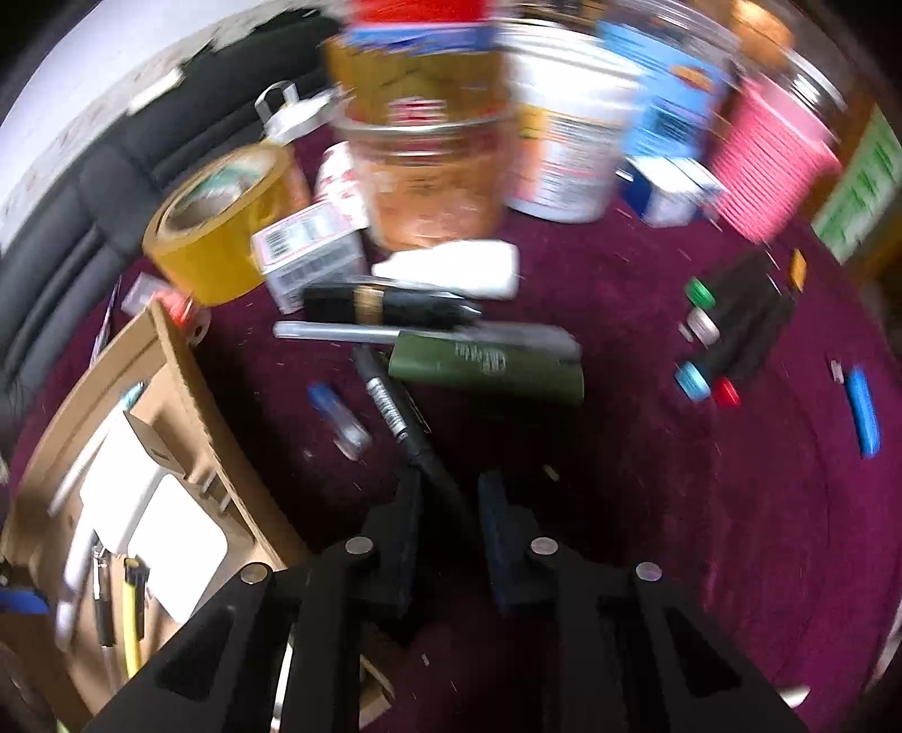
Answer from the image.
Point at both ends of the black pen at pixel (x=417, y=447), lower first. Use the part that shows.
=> (x=482, y=545) and (x=356, y=346)
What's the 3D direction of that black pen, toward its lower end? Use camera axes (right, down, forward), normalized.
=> [0.54, 0.77, -0.34]
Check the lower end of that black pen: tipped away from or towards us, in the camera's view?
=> Towards
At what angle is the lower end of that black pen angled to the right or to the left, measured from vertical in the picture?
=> Right by 32°
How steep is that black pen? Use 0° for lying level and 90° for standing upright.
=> 2°
